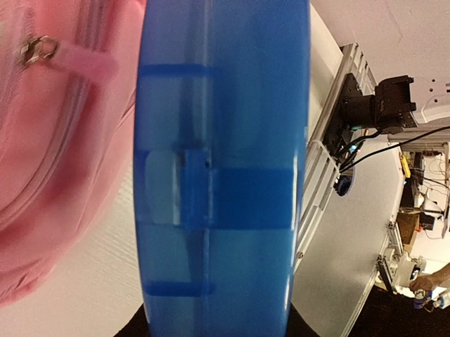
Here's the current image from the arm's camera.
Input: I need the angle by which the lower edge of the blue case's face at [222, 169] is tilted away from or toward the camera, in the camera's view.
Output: 3 degrees away from the camera
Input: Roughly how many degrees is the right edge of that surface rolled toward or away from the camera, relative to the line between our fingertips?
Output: 1 degree away from the camera
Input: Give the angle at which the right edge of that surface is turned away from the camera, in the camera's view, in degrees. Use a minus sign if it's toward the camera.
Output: 1
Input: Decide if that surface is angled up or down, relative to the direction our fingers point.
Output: Up
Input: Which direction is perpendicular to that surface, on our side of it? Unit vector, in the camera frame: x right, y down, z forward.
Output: (0.03, 0.05, -1.00)
